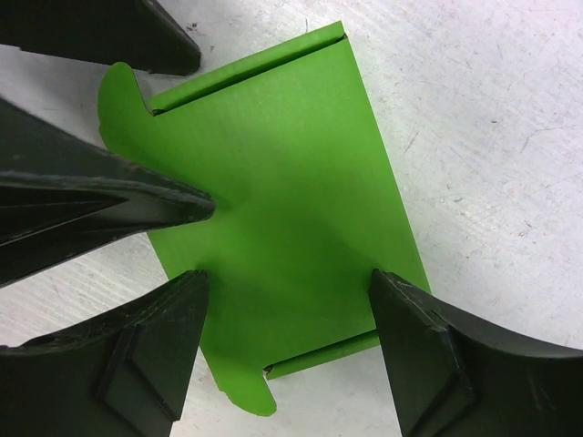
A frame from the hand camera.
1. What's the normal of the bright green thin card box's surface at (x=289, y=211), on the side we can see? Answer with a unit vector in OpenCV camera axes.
[0.00, 0.19, -0.98]
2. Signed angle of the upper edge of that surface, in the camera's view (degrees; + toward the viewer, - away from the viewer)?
10
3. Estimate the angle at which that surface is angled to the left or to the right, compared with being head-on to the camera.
0°
